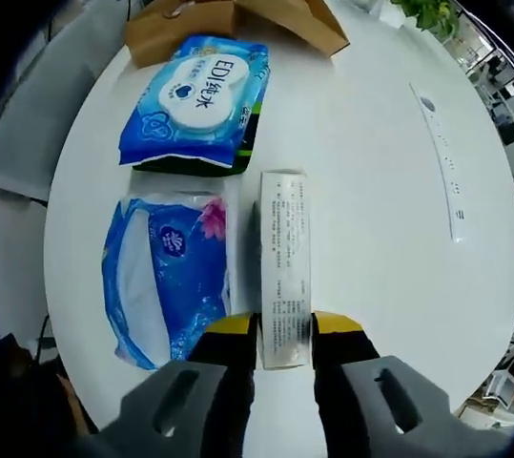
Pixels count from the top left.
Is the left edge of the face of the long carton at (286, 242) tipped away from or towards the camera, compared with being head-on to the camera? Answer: towards
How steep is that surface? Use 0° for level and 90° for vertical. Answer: 4°
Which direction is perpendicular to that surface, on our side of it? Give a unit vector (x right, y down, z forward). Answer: [0.09, -0.11, -0.99]
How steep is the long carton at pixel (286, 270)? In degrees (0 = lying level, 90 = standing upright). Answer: 1°
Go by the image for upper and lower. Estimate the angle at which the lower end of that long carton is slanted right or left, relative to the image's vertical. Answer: 0°
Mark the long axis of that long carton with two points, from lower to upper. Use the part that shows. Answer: (286, 370) and (285, 170)
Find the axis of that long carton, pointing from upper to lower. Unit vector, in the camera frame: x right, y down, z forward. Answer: [-0.01, 0.99, -0.14]
